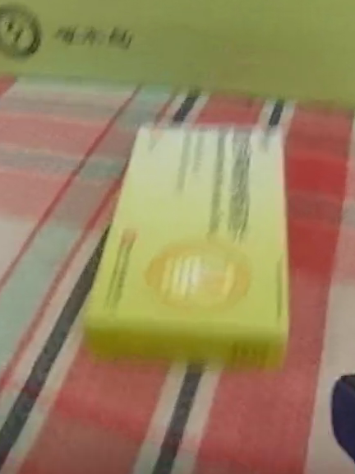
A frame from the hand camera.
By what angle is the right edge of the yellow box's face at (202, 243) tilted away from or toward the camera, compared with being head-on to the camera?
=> 2 degrees toward the camera
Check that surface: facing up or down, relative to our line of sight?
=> up
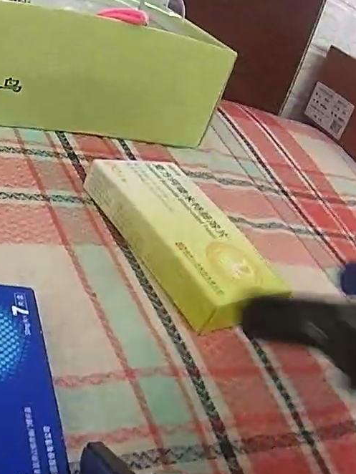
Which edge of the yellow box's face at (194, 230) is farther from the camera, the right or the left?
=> the right edge
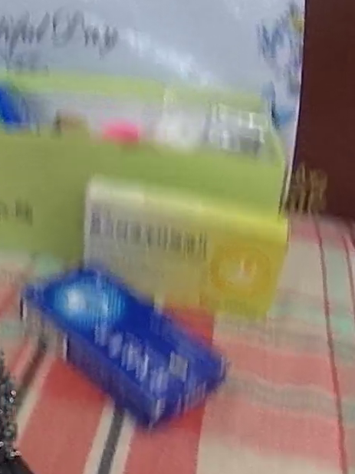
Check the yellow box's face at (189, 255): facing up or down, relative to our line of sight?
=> down
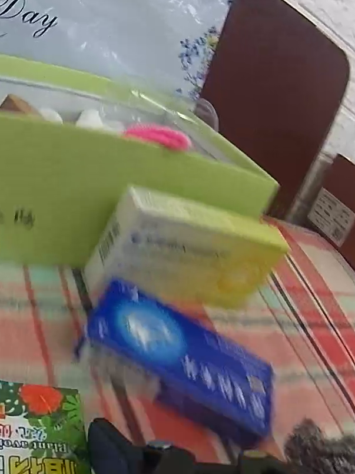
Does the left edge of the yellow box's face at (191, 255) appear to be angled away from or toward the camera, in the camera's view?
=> toward the camera
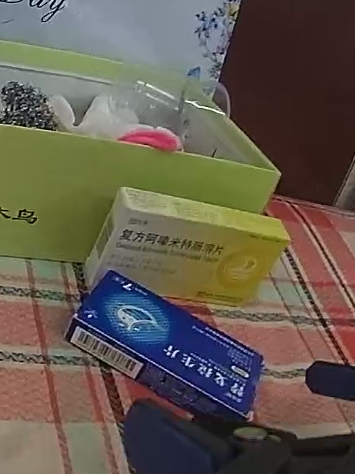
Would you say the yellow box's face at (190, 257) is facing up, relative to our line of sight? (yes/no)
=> no
